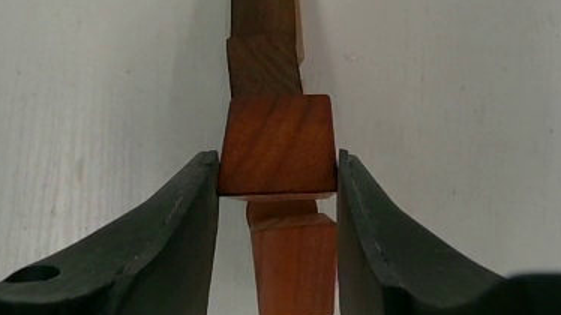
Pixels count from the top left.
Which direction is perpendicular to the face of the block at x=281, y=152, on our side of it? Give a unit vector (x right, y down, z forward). x=-0.01, y=-0.73, z=-0.69
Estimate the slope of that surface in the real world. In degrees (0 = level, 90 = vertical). 47°
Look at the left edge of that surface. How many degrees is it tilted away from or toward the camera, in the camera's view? 1° away from the camera
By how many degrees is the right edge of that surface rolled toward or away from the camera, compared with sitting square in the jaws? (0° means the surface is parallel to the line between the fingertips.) 1° away from the camera
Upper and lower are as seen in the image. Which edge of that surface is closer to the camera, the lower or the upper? the lower edge
